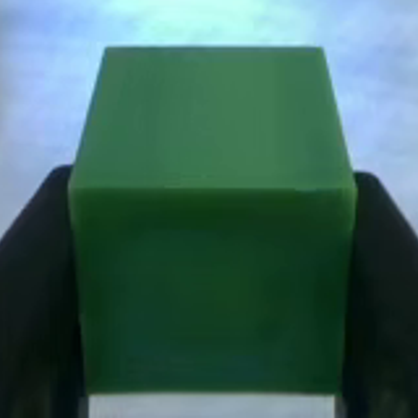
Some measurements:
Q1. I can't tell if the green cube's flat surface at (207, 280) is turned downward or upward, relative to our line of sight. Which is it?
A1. down

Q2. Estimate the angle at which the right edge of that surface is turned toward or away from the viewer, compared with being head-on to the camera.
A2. 2° toward

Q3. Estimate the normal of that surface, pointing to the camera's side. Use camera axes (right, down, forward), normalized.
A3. (-0.03, 0.56, -0.83)

